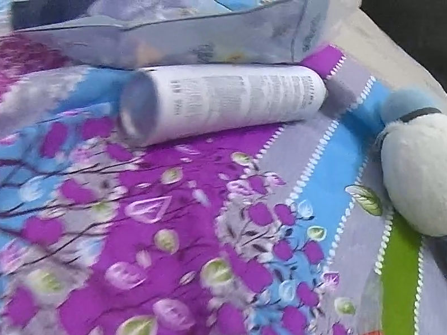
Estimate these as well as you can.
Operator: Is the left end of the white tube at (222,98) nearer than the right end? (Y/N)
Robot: Y
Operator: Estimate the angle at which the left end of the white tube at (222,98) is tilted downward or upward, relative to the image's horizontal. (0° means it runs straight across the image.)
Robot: 4° downward.
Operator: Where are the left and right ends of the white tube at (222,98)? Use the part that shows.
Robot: (119,111) and (326,96)
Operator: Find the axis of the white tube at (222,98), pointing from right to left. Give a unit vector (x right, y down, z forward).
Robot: x=-0.74, y=0.15, z=-0.66
